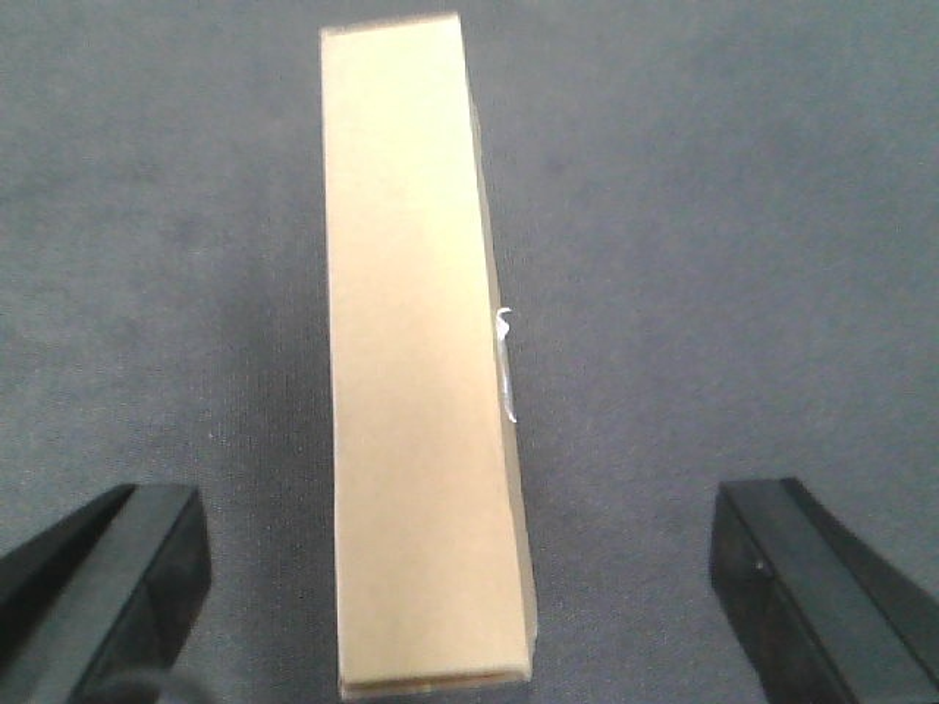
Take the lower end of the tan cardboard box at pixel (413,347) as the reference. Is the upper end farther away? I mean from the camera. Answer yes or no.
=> yes
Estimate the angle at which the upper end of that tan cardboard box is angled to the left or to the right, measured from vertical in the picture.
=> 4 degrees to the left
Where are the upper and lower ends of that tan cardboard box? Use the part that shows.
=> (391,18) and (436,688)
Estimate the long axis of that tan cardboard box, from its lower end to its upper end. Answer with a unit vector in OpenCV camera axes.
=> (-0.09, -0.95, 0.30)
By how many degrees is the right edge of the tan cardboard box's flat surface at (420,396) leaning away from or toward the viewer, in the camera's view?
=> 8 degrees toward the viewer
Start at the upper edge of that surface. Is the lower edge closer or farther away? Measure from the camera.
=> closer
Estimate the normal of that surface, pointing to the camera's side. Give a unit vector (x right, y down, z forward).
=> (-0.08, -0.29, -0.95)
